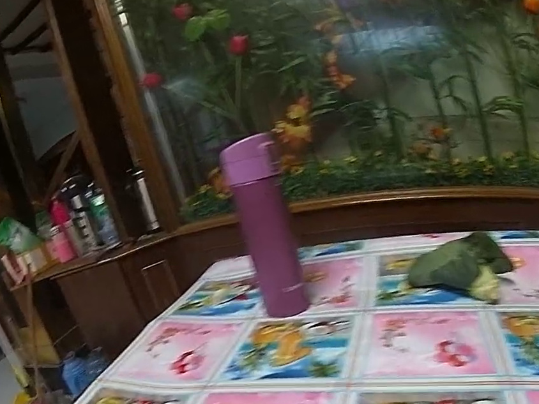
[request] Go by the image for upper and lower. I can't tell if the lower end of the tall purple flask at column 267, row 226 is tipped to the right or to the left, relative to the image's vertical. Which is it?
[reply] To the right.
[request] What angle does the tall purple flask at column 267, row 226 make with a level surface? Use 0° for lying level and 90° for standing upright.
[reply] 88 deg.
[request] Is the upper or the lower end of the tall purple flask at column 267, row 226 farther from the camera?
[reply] The lower end.
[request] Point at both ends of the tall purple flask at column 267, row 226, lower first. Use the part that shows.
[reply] column 291, row 315 and column 241, row 138
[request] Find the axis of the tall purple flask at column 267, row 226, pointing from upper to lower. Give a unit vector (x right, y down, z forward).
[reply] (0.25, 0.95, 0.16)
